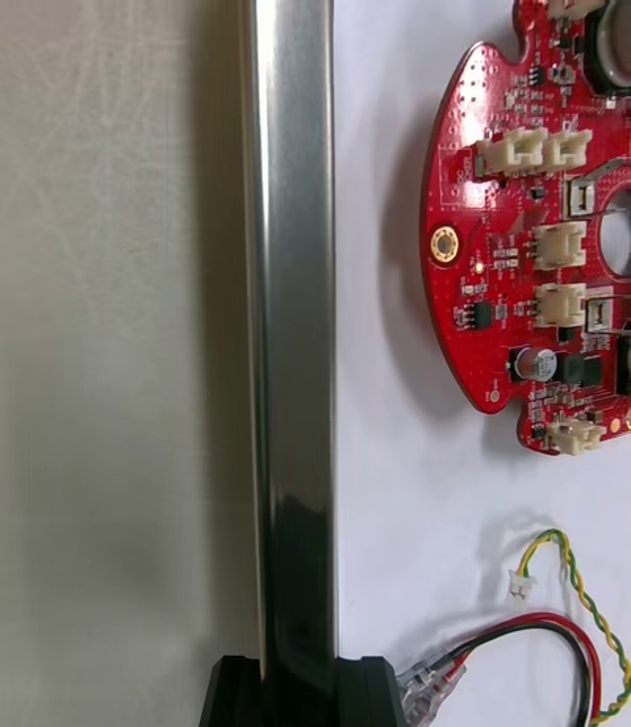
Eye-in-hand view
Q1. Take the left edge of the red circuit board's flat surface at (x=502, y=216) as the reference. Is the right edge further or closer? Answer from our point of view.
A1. further

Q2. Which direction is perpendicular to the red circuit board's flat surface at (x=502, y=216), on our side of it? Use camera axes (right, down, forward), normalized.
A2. [0.29, 0.08, -0.95]

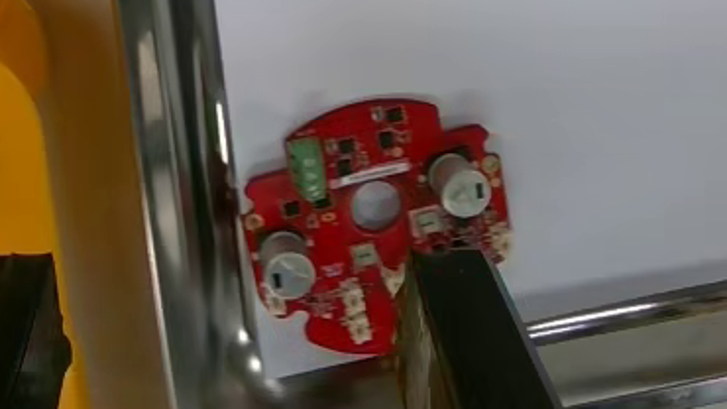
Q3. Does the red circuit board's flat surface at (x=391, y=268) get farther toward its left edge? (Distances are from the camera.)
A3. no

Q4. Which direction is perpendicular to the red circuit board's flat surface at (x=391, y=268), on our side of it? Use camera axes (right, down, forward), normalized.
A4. [0.23, 0.42, -0.88]

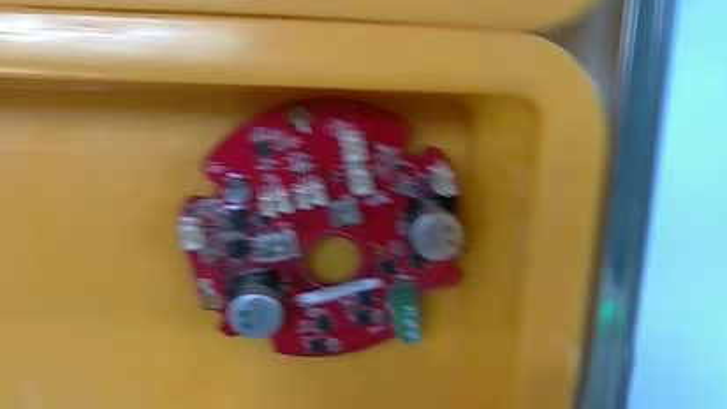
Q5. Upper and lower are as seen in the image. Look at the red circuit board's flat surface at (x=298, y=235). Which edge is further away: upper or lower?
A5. the lower edge

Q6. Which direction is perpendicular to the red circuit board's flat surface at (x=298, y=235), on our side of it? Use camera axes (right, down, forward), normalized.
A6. [0.15, 0.36, -0.92]

